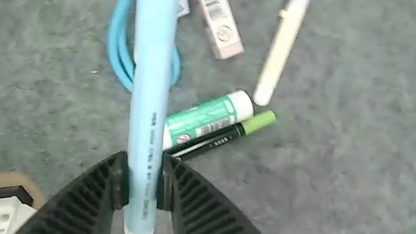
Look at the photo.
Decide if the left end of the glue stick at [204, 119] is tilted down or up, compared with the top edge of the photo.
Down.
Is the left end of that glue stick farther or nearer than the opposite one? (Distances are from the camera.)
Nearer.
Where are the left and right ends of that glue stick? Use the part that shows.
[159, 138] and [251, 100]
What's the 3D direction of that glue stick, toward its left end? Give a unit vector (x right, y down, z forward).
[-0.89, 0.36, -0.29]
